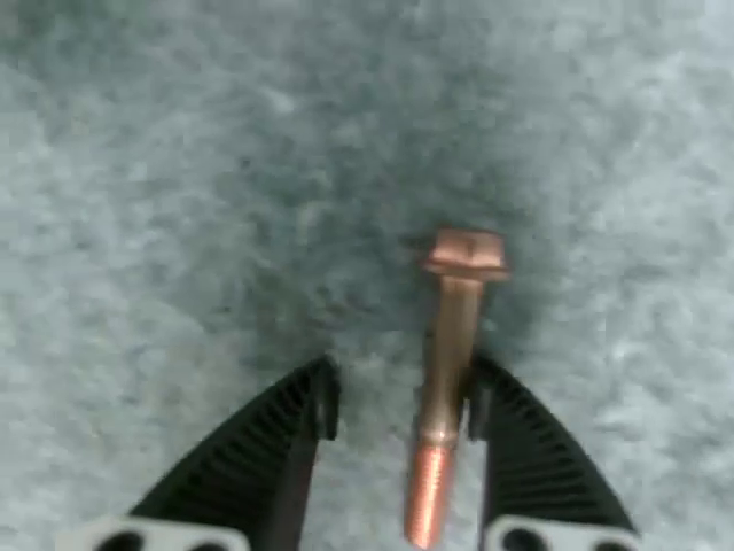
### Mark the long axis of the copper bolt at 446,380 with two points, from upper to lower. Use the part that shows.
471,230 and 419,547

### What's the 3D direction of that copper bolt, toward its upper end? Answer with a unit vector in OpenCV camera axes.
x=0.13, y=-0.98, z=-0.15

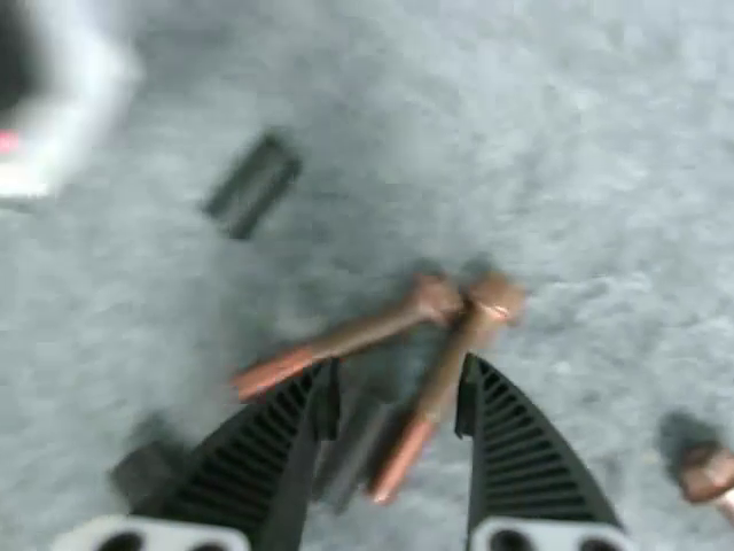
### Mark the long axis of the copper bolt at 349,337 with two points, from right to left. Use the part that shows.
458,290 and 235,388

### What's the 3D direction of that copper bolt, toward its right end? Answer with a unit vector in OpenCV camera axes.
x=0.91, y=-0.41, z=-0.12

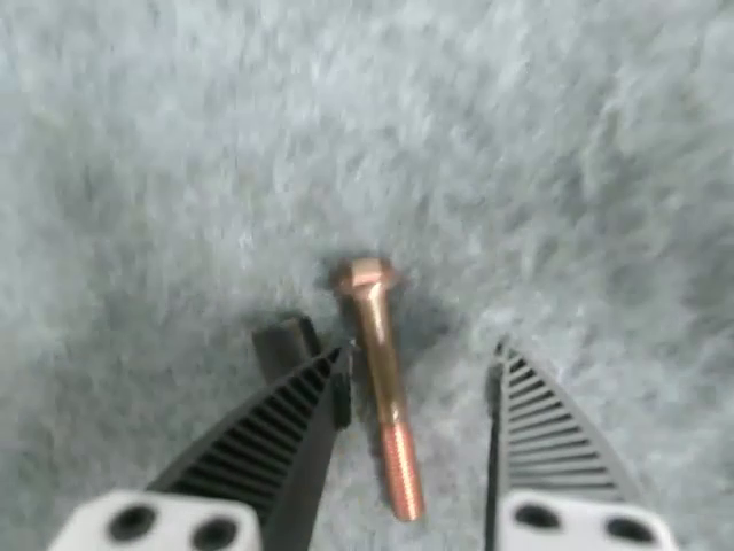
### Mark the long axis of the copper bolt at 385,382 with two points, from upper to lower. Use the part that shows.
362,258 and 411,520

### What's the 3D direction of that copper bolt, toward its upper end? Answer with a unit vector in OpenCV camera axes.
x=-0.19, y=-0.98, z=-0.02

